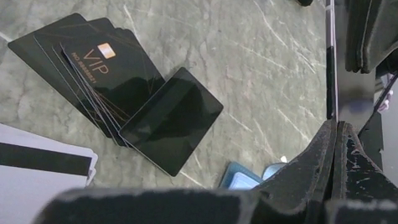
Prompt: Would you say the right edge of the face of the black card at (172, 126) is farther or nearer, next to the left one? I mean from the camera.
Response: Farther.

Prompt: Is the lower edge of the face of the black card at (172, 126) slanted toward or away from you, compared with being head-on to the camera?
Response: Toward.

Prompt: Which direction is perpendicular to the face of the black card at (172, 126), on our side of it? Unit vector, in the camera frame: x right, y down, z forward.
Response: [0.57, -0.31, -0.76]

